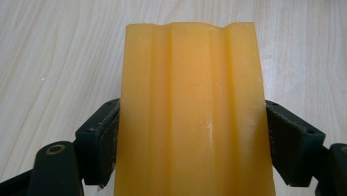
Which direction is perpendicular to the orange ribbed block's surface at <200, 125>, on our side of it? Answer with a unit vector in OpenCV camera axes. [0.00, -0.25, -0.97]
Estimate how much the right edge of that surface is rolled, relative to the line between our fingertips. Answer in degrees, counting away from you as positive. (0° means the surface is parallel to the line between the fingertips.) 0
